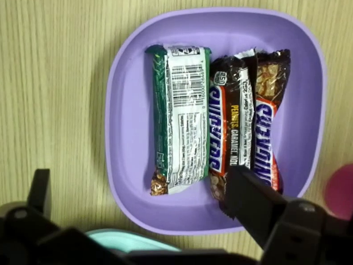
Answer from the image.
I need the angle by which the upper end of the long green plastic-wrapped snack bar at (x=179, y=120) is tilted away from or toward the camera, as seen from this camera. 10° toward the camera
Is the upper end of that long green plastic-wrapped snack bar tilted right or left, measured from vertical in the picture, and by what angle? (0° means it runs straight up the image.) 2° left
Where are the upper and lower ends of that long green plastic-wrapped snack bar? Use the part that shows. (x=176, y=43) and (x=182, y=196)
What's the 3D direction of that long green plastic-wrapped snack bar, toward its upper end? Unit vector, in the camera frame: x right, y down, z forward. x=-0.04, y=-0.98, z=-0.20
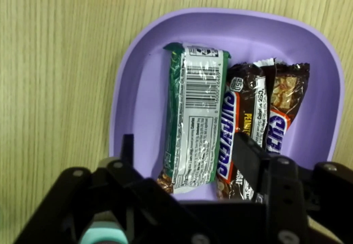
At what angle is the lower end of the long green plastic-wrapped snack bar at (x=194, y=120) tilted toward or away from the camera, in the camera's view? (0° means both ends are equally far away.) 12° away from the camera
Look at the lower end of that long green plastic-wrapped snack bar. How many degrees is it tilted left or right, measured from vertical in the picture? 4° left
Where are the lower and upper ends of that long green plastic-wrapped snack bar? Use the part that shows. (x=189, y=196) and (x=199, y=43)
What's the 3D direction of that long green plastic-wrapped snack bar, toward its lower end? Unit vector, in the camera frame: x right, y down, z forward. x=-0.05, y=0.98, z=0.20
